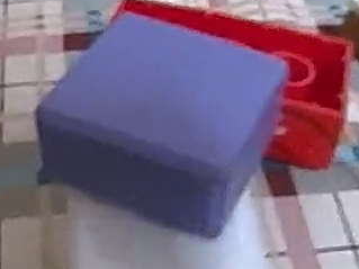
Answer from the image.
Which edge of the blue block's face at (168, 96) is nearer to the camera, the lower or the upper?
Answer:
Lower
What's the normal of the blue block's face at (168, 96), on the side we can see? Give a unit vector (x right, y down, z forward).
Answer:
x=0.06, y=-0.70, z=-0.72
